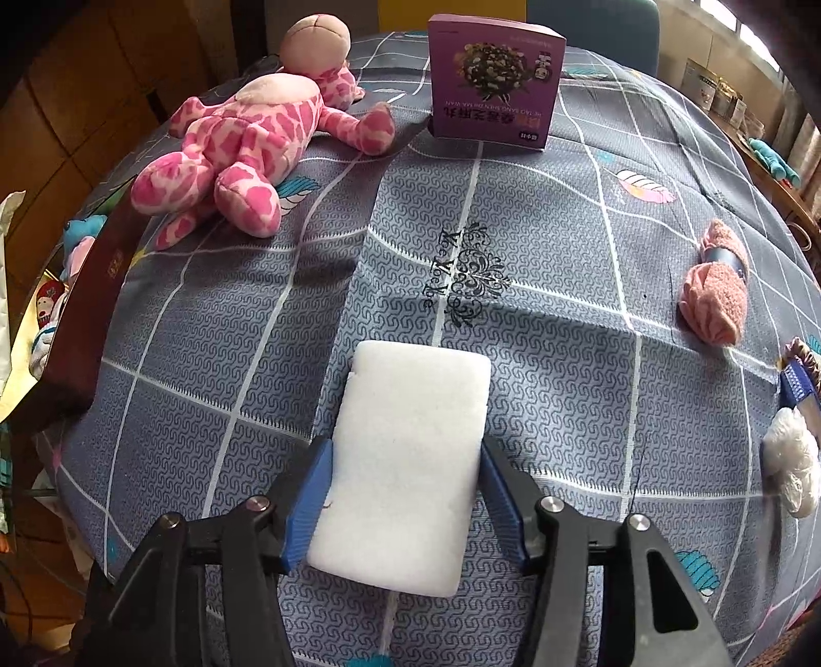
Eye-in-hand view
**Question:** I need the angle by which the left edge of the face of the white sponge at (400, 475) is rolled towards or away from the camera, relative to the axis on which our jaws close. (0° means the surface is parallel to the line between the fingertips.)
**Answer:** away from the camera by 5°

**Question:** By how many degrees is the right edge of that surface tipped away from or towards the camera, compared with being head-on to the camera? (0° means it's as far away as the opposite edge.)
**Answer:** towards the camera by 5°

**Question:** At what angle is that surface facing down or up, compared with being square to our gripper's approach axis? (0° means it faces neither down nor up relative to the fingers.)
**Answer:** up by 42°

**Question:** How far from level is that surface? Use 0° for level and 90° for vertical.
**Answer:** 2°

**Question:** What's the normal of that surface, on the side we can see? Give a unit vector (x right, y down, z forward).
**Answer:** x=-0.06, y=-0.52, z=-0.85

